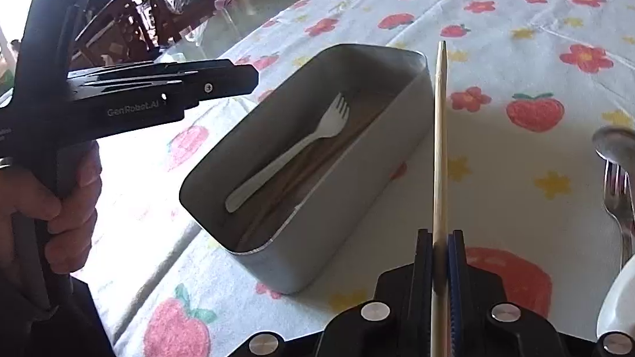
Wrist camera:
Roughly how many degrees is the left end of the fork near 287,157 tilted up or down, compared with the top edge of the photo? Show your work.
Ends: left 224,208; right 352,108
Result: 38° down

